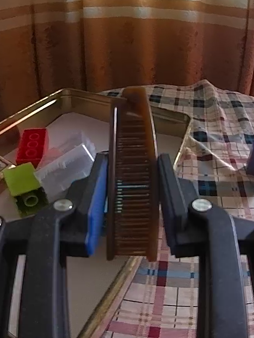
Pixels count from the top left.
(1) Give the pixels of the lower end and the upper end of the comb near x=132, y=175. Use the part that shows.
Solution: x=132, y=261 and x=131, y=87
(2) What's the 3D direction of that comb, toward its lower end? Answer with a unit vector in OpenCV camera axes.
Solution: (-0.01, 0.92, -0.39)
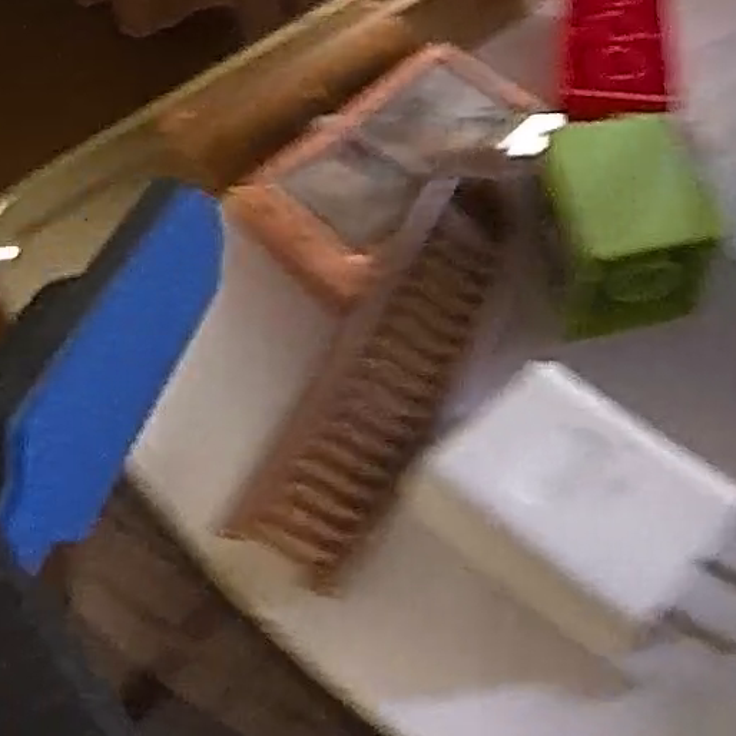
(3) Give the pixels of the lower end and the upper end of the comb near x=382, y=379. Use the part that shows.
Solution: x=281, y=572 and x=483, y=182
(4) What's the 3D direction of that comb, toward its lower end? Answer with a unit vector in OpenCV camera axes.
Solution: (-0.44, 0.84, -0.31)
